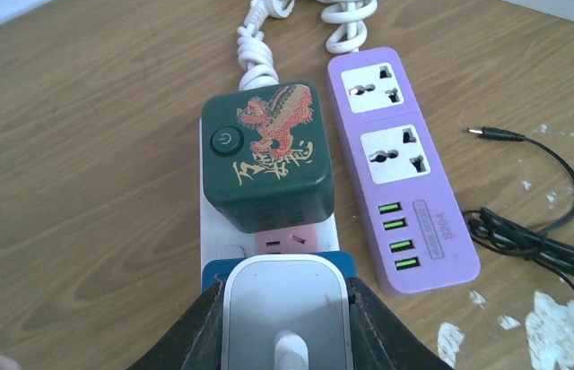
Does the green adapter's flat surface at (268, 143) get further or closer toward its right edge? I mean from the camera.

closer

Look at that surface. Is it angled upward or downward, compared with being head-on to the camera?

up

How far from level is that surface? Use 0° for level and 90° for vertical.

2 degrees

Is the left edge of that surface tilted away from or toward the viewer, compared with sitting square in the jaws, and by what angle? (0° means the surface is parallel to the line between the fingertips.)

away by 5 degrees

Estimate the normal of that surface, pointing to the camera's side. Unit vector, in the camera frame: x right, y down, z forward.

(-0.10, -0.33, -0.94)

